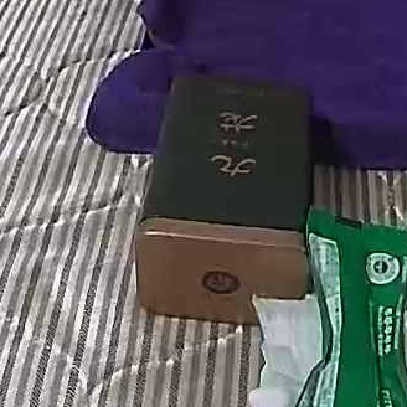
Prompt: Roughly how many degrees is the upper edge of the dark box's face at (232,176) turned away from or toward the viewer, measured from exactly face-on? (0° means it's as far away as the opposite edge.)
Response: 44° away from the viewer

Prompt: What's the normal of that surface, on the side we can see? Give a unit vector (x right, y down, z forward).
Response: x=0.00, y=-0.67, z=-0.74

